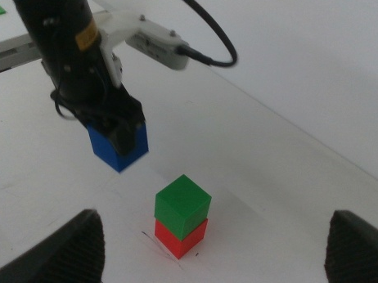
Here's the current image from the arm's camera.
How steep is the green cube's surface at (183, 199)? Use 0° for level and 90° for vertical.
4 deg
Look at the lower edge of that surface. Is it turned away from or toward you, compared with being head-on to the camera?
toward
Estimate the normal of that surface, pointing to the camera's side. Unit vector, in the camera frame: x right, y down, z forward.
(0.11, -0.64, -0.76)
